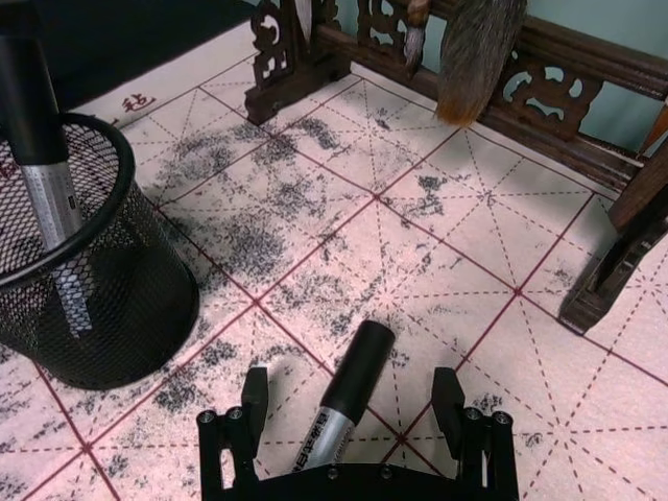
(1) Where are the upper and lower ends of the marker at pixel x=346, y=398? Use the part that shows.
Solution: x=382, y=325 and x=305, y=479
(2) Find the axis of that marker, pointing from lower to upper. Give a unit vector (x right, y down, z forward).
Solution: [0.47, -0.75, 0.47]
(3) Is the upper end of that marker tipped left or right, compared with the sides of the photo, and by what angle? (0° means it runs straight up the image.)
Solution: 27 deg right
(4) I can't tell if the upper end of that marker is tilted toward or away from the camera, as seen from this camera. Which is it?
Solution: away
